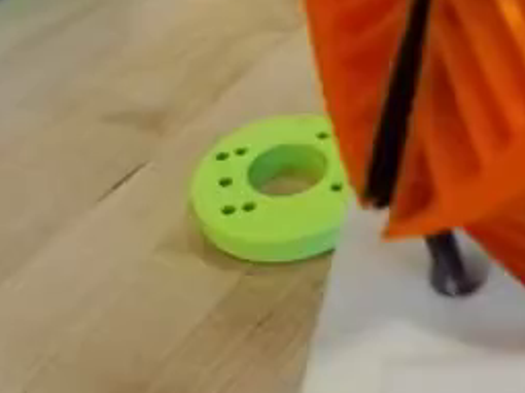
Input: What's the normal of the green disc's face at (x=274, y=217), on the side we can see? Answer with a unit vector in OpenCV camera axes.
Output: (-0.17, -0.70, -0.70)
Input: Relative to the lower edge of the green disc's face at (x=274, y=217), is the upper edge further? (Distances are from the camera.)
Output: Yep.
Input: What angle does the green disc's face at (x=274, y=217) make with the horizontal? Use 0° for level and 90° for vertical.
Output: 2 degrees.
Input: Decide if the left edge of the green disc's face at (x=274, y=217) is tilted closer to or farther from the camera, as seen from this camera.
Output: Farther.
